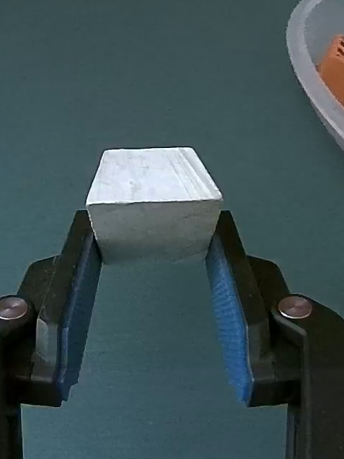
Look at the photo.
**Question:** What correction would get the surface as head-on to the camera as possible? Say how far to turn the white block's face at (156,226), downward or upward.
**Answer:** turn it 43° up

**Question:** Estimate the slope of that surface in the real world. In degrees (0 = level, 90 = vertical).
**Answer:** 71°

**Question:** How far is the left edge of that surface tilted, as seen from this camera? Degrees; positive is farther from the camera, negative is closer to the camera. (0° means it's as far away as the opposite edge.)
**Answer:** -4

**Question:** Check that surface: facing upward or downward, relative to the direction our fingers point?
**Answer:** down

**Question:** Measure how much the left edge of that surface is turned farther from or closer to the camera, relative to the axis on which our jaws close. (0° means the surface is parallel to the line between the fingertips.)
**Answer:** 3° closer

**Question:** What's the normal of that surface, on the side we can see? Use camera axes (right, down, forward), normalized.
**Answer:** x=0.08, y=0.68, z=-0.73

